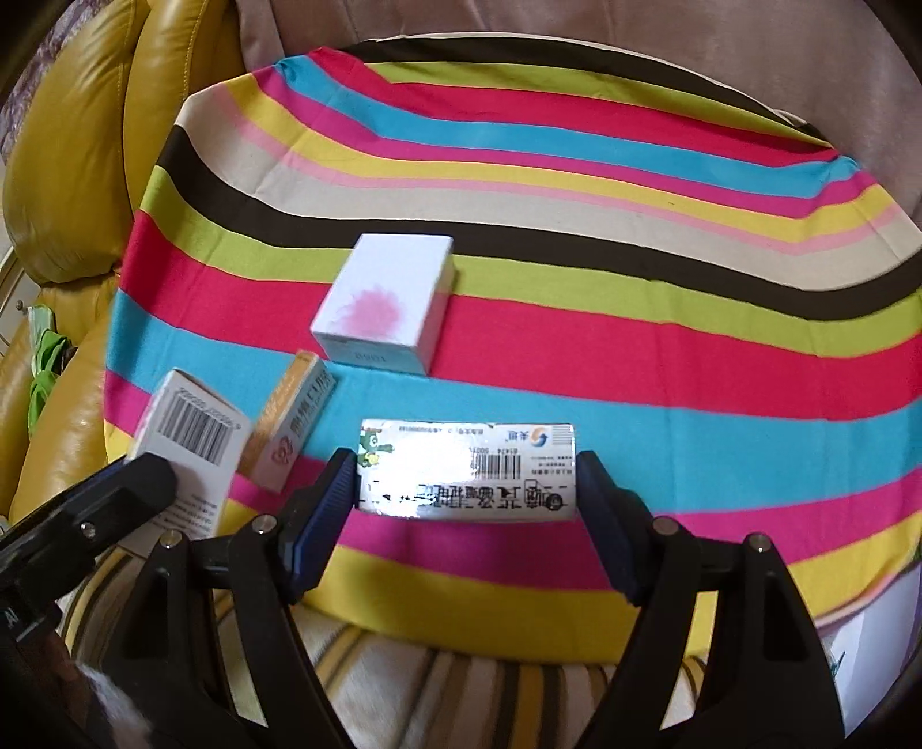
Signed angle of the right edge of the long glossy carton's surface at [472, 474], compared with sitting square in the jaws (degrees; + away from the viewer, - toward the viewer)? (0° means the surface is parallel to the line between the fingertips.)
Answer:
-4
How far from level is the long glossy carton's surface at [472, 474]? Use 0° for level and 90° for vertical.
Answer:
10 degrees
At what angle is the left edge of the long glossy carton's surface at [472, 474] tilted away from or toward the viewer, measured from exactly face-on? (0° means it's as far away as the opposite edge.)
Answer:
2 degrees away
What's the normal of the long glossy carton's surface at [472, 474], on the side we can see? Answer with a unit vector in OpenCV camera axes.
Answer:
(-0.07, -0.34, -0.94)
